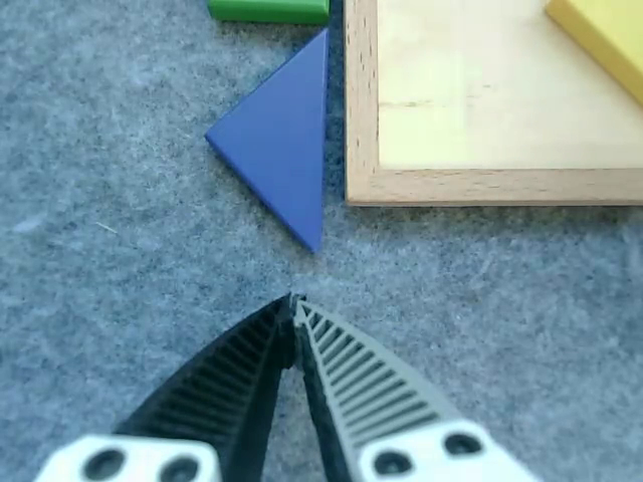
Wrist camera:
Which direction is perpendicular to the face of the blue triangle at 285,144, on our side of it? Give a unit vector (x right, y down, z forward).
(0.03, -0.08, -1.00)

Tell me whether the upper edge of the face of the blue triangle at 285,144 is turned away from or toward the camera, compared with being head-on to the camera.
Away.

